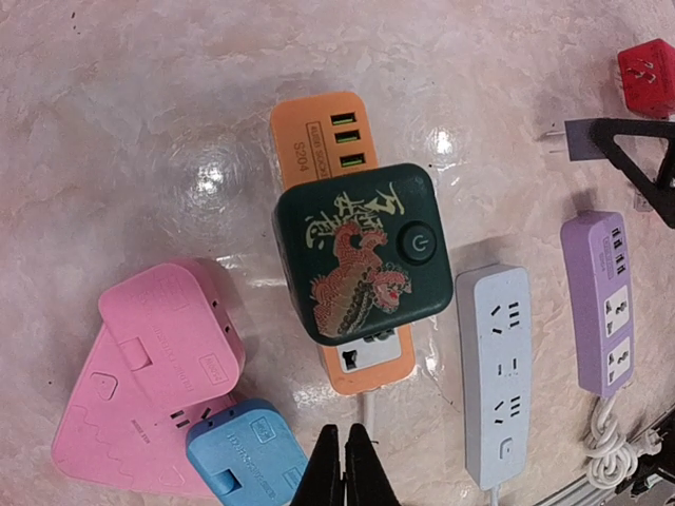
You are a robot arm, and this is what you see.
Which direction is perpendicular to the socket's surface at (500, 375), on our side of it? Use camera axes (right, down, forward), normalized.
(0.19, 0.10, -0.98)
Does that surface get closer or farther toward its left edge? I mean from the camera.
Closer
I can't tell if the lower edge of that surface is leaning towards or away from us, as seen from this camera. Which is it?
Away from us
